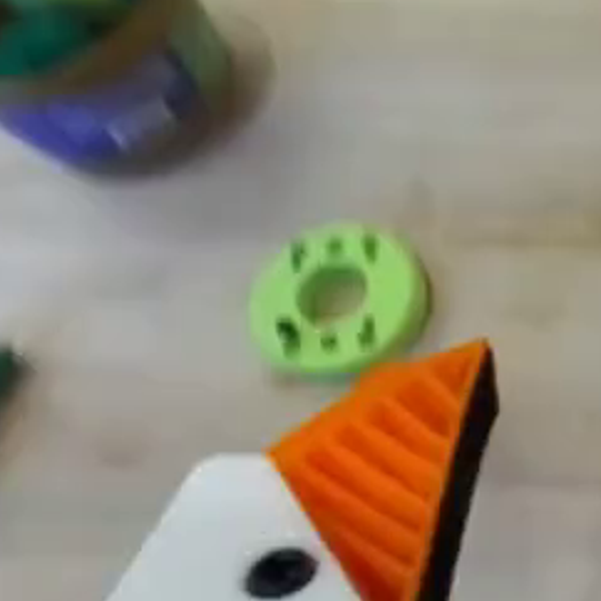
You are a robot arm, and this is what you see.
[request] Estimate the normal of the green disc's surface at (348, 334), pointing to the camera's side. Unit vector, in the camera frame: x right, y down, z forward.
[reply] (-0.41, -0.44, -0.80)
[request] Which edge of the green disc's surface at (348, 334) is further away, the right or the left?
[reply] Left
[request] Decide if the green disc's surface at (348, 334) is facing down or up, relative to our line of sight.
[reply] Up
